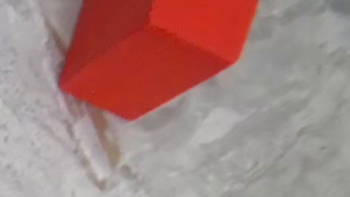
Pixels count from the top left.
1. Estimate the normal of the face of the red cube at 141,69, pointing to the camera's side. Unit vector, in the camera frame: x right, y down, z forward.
[-0.14, 0.82, -0.55]
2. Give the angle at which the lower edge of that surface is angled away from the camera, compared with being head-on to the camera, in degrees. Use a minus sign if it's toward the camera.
54
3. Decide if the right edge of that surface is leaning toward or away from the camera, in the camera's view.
Toward the camera
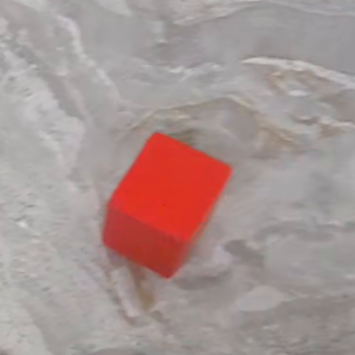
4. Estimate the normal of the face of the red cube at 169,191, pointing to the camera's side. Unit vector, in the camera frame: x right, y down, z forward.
[0.13, -0.47, -0.87]
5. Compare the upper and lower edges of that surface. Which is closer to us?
The lower edge
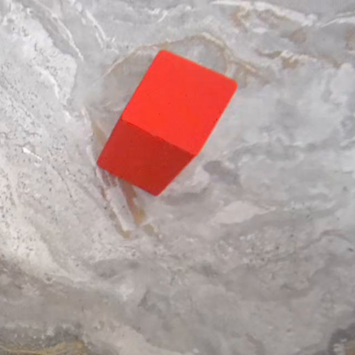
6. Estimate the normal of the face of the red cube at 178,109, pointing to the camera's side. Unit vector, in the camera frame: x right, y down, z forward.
[0.35, -0.33, -0.88]
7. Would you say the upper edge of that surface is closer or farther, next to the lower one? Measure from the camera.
Farther
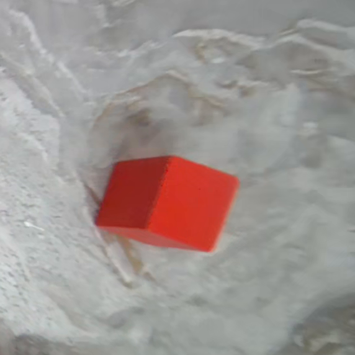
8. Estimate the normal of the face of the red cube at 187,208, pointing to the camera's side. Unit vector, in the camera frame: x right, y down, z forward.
[0.66, -0.03, -0.75]
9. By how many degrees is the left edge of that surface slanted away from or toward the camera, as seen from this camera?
Toward the camera by 42 degrees
